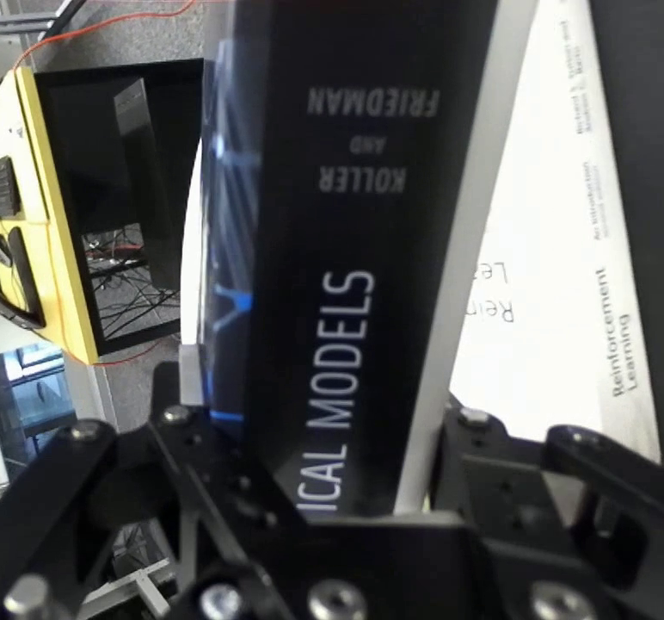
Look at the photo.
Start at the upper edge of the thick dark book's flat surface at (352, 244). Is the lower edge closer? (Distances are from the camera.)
No.
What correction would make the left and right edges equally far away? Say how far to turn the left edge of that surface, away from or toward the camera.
Turn it away from the camera by 15 deg.
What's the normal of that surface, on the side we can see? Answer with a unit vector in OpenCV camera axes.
x=0.22, y=0.39, z=-0.90
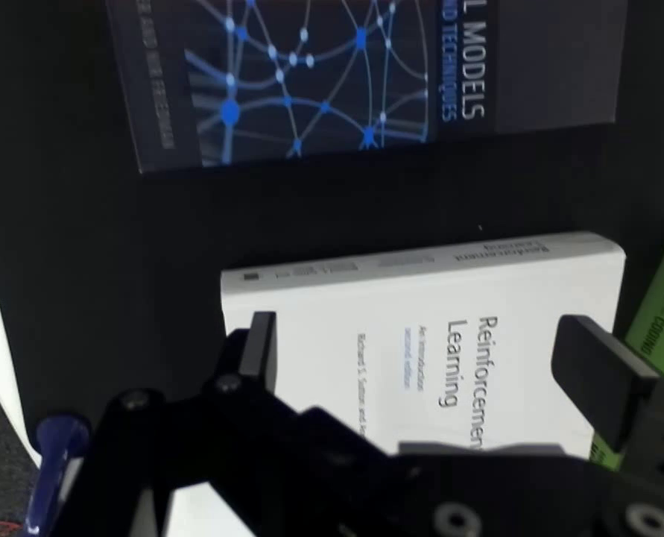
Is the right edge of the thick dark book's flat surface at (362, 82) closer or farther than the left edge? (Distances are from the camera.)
Farther.
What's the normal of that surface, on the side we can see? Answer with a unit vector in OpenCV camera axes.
x=0.18, y=0.32, z=-0.93
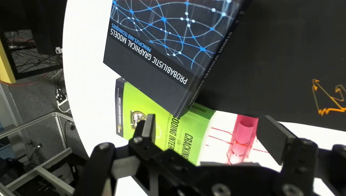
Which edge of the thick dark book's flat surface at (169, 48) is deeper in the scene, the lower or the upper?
Lower.
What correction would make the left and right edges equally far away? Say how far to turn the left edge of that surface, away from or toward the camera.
Turn it toward the camera by 34 deg.
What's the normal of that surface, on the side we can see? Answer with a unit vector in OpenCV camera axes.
x=-0.53, y=0.36, z=-0.77
